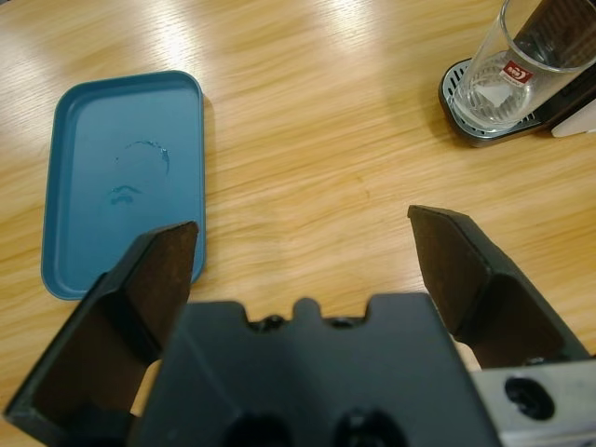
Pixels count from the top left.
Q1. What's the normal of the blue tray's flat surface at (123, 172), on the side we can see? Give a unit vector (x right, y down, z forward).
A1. (-0.09, -0.20, -0.98)

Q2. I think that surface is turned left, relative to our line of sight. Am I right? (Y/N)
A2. Y

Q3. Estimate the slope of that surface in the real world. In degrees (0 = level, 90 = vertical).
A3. 1°.

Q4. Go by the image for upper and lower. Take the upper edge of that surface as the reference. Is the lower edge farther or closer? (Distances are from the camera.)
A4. Closer.

